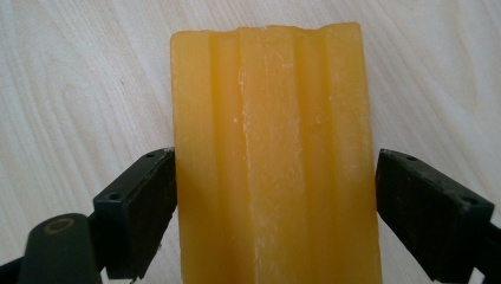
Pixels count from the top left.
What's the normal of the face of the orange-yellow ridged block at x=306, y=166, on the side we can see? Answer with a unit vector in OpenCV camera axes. x=0.08, y=-0.04, z=-1.00
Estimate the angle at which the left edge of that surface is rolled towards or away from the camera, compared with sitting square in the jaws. 4° towards the camera
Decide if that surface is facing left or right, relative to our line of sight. right
